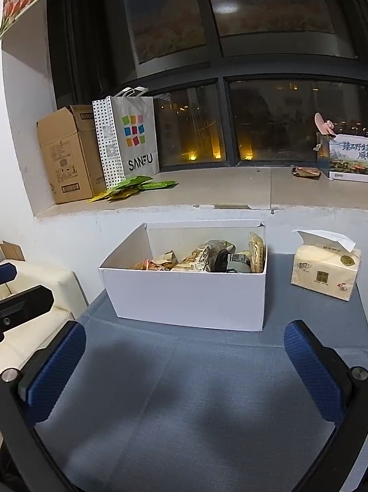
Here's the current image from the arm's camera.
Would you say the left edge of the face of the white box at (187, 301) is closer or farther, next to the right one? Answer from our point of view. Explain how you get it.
Normal (right, down, forward): [-0.27, 0.48, -0.84]
Result: farther
